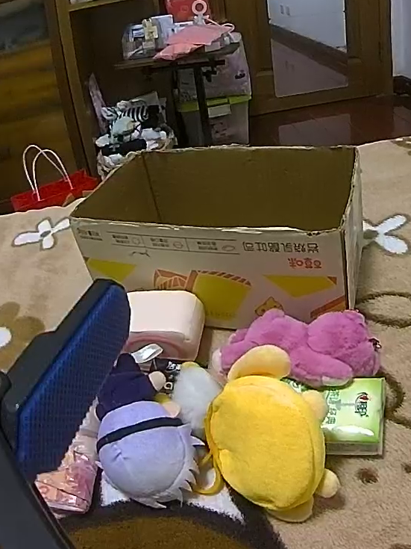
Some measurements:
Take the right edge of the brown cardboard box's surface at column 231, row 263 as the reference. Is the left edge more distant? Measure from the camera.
yep
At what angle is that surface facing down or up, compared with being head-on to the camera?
42 deg down
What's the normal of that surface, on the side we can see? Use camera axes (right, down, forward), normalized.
(-0.33, 0.66, -0.68)
